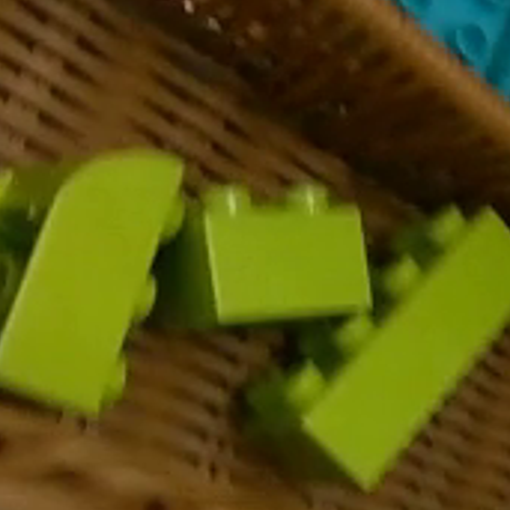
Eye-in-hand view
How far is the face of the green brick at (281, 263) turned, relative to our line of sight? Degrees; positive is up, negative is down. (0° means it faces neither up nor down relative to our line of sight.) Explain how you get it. Normal (right, down, forward): [0.40, -0.12, -0.91]
Result: 7
